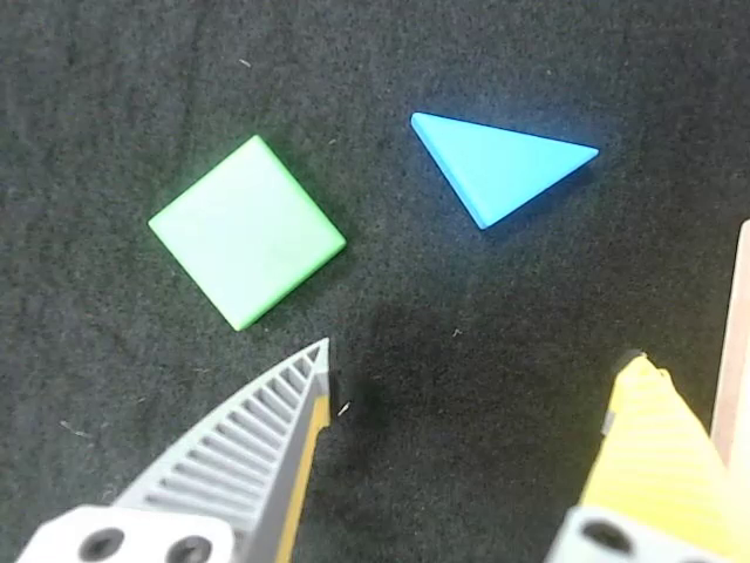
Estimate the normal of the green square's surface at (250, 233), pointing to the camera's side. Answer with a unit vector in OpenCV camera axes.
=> (0.04, -0.01, -1.00)
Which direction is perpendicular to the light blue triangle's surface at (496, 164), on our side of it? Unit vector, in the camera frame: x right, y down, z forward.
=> (0.02, -0.02, -1.00)
